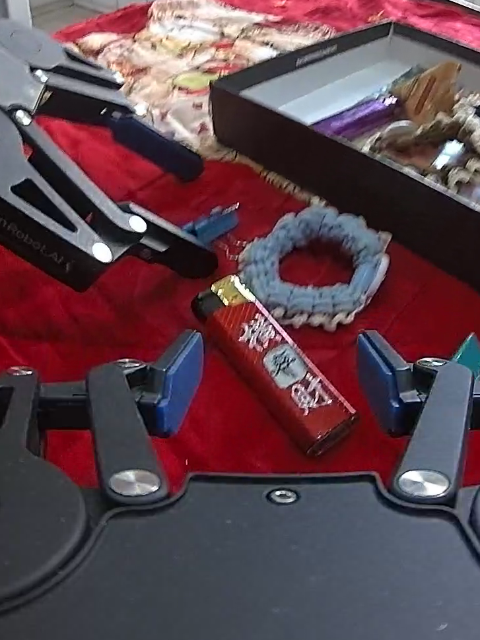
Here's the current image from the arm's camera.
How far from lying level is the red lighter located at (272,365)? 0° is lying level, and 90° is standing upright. 2°
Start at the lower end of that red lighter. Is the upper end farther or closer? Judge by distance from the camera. farther
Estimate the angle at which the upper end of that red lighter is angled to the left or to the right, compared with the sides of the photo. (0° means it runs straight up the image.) left by 39°
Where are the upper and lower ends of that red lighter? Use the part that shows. (210,286) and (337,442)
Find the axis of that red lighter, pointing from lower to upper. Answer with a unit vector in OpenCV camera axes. [-0.54, -0.68, 0.49]
